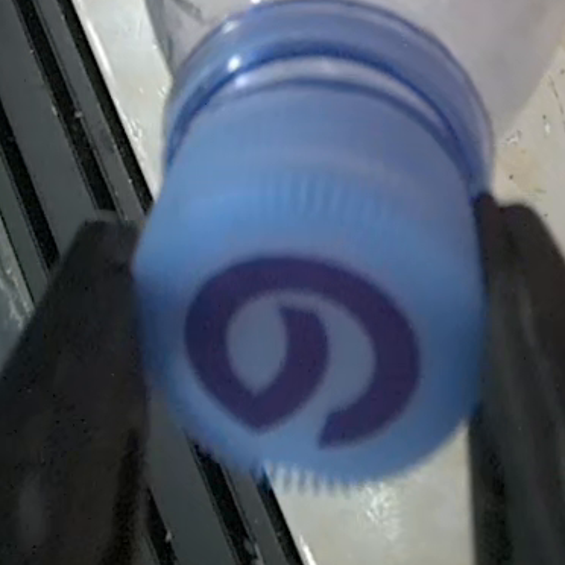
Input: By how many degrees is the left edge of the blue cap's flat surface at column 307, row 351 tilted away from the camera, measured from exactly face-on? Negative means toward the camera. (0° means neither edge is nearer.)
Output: 6
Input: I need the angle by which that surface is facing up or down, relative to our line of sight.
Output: Down by 49 degrees.
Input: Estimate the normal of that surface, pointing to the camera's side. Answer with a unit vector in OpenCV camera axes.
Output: x=-0.08, y=0.72, z=-0.68
